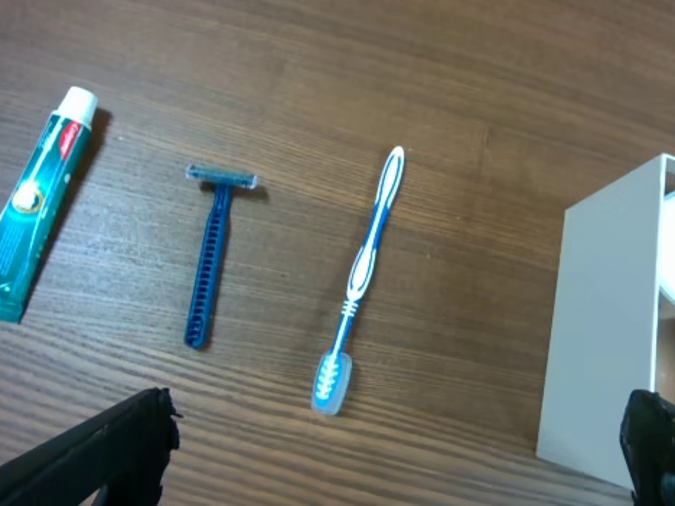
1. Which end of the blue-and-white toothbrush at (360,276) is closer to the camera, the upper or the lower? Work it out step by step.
Ends: upper (399,146); lower (319,412)
Axis, lower to upper (right, down, forward): [0.29, -0.89, 0.36]
Result: Lower
